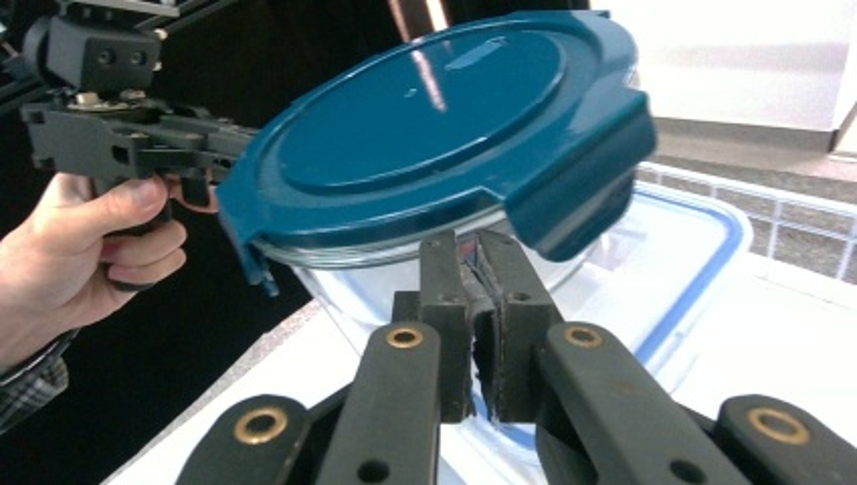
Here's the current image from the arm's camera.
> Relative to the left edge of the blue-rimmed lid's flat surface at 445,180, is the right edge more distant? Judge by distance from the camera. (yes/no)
no
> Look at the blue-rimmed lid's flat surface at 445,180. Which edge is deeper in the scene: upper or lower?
upper
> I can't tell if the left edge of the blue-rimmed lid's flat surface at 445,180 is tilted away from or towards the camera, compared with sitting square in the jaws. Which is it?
away
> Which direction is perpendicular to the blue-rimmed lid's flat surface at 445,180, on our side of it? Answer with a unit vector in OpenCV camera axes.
x=-0.34, y=-0.69, z=-0.65
